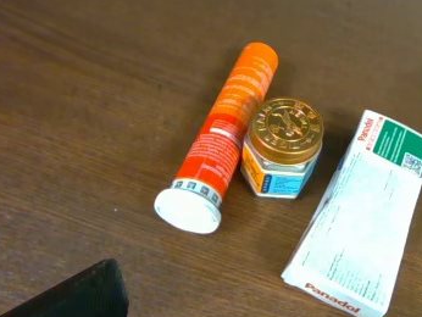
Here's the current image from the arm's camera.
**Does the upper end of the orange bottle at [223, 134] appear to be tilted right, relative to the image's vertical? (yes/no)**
yes

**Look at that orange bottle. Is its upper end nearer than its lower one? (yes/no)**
no

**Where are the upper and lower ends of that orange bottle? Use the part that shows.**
[265, 44] and [179, 228]

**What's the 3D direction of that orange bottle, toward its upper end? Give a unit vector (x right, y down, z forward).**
x=0.34, y=-0.76, z=0.56

